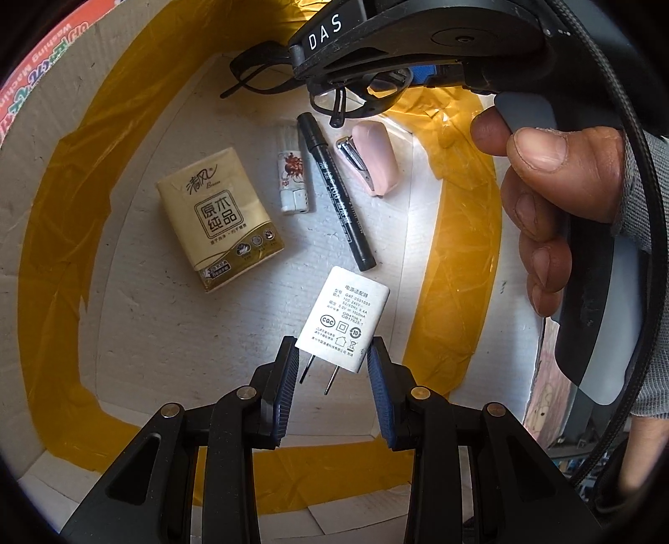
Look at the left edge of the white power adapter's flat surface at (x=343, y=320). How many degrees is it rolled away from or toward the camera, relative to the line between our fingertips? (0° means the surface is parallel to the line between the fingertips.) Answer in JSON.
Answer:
{"direction": "away", "degrees": 1}
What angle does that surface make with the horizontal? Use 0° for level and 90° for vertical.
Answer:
27 deg.
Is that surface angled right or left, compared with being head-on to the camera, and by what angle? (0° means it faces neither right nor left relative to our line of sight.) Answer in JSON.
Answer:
{"direction": "right", "degrees": 3}
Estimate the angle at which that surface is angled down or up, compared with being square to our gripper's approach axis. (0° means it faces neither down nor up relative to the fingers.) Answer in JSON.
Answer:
{"direction": "up", "degrees": 32}
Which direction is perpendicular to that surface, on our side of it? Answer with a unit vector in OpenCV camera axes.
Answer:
(0.01, -0.31, -0.95)
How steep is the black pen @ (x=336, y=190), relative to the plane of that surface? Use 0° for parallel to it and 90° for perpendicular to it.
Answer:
21 deg.
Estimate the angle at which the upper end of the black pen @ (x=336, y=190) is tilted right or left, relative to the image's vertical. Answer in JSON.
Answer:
{"direction": "left", "degrees": 22}
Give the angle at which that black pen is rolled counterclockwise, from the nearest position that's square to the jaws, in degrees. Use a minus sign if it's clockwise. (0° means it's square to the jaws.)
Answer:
22
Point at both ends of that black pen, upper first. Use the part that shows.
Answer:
(x=303, y=112) and (x=367, y=270)
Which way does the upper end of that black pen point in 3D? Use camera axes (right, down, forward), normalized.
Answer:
(-0.36, -0.93, -0.09)
